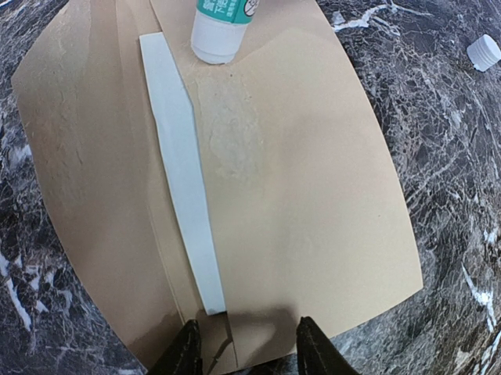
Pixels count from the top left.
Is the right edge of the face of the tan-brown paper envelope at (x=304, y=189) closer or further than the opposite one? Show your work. Normal (right, down, forward): [0.14, -0.17, -0.98]
Result: Further
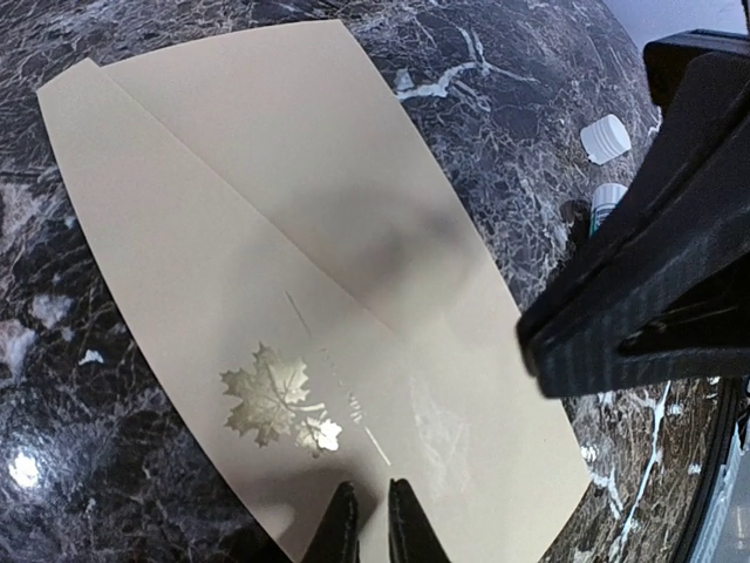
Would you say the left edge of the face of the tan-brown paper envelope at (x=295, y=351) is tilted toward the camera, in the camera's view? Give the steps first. Normal (right, down, forward): [0.46, -0.23, -0.86]
Result: Yes
